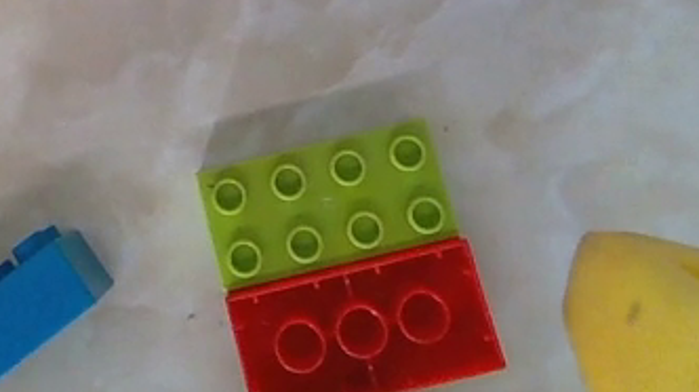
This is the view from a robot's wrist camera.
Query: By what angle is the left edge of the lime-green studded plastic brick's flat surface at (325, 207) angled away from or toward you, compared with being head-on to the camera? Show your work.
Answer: Normal (right, down, forward): [0.12, 0.04, -0.99]
Result: Toward by 5 deg
